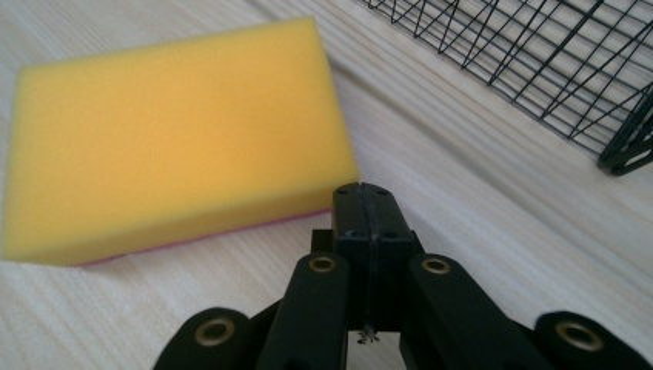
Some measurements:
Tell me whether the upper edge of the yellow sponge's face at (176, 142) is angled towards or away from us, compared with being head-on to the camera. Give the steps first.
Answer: Normal (right, down, forward): [-0.01, -0.31, -0.95]
Result: Away.
